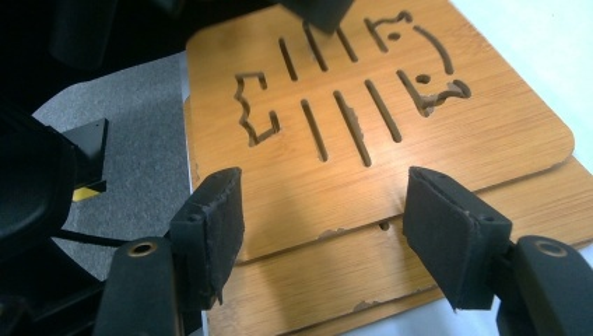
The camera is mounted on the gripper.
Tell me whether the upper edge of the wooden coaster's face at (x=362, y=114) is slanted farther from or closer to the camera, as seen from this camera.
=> farther
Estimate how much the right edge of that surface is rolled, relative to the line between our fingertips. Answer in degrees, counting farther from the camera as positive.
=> -11
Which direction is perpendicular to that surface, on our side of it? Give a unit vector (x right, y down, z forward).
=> x=-0.18, y=-0.52, z=-0.84
